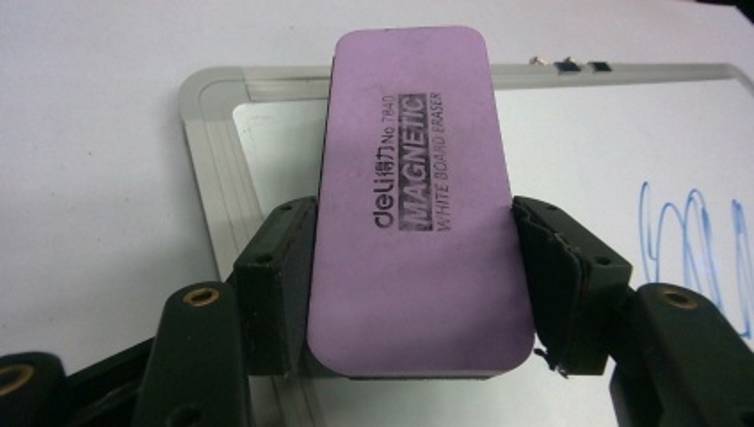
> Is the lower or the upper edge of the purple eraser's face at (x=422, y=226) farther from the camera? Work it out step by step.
Normal (right, down, forward): x=0.00, y=-0.42, z=-0.91
Result: the upper edge
